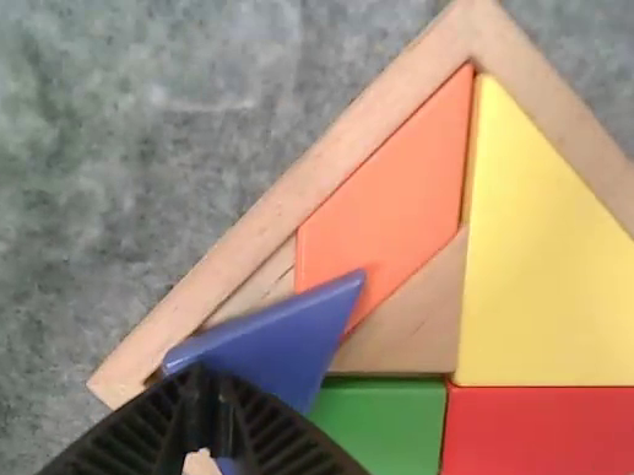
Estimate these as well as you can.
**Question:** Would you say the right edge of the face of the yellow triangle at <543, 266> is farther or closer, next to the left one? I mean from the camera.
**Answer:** farther

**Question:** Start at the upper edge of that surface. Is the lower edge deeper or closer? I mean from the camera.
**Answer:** deeper

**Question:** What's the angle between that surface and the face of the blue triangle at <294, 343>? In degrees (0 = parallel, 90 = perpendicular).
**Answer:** 10°

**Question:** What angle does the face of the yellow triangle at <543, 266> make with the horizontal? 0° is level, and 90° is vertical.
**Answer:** 2°

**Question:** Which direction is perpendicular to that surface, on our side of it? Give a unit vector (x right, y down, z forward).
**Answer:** (0.09, 0.15, -0.98)

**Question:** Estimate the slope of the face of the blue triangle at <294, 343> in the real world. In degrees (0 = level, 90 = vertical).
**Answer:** 10°

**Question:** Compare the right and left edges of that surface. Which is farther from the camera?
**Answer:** right

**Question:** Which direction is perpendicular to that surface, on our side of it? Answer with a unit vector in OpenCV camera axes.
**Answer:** (0.22, 0.04, -0.98)

